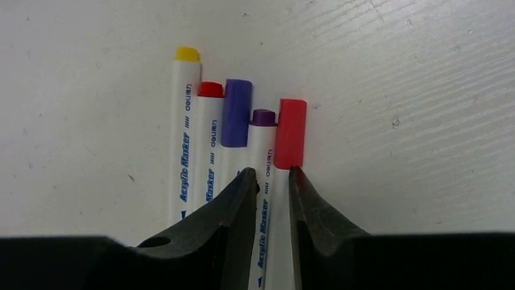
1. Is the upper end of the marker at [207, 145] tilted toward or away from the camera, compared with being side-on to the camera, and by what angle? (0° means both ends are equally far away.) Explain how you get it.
Ends: upper [209, 81]; lower [205, 210]
Axis, lower to upper (right, down, forward): (0.03, -0.99, -0.10)
Result: Toward by 6°
